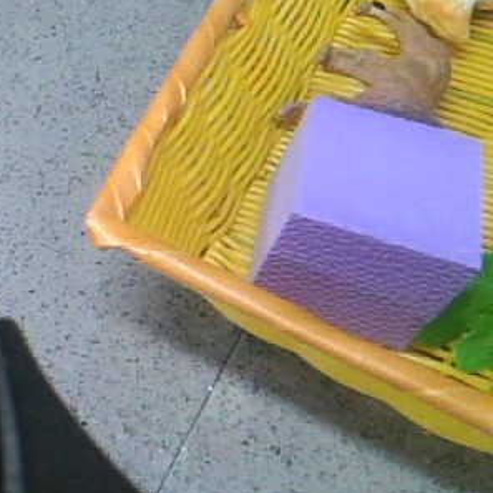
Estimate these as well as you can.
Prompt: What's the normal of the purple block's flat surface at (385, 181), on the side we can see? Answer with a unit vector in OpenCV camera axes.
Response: (0.27, -0.53, -0.81)

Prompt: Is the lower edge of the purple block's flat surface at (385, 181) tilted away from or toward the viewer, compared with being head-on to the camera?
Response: Toward

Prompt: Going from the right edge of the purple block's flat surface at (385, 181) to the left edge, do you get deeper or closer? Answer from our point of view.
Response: Closer

